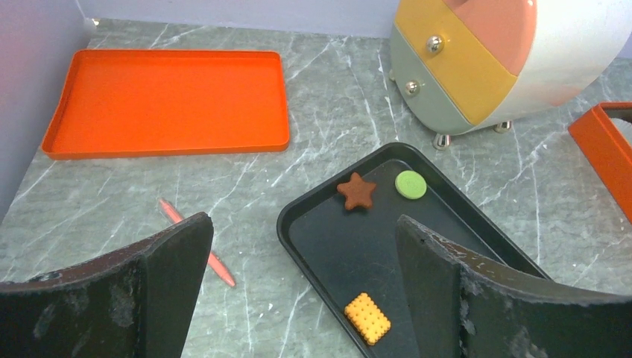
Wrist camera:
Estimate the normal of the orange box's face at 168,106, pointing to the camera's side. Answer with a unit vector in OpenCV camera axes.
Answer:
x=0.12, y=-0.51, z=-0.85
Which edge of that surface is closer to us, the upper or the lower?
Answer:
Lower.
